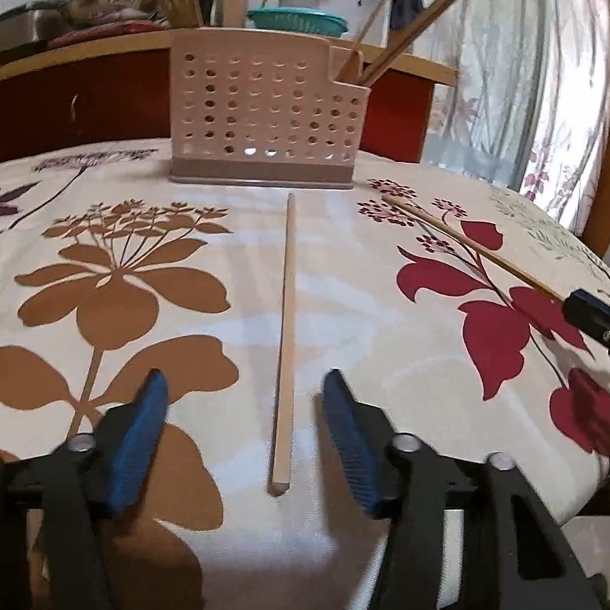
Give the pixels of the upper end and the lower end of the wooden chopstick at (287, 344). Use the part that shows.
(290, 193) and (278, 494)
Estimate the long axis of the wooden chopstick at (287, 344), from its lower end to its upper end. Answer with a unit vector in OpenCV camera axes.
[-0.02, -0.65, 0.76]
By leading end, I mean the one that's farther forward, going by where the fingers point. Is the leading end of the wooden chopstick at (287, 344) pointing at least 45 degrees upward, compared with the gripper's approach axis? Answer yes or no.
No
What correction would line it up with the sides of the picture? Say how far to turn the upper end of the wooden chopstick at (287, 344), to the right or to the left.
Turn it 2 degrees left
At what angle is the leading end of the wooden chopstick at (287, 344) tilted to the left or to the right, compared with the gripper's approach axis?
8 degrees right
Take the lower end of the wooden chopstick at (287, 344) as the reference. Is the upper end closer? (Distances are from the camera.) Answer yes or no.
No
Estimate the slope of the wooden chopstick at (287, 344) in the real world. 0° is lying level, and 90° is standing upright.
1 degree
